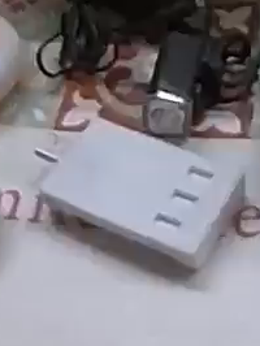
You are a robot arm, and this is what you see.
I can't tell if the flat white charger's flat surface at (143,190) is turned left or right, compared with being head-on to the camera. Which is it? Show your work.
Normal (right, down, forward): (-0.16, -0.61, -0.77)
Result: left
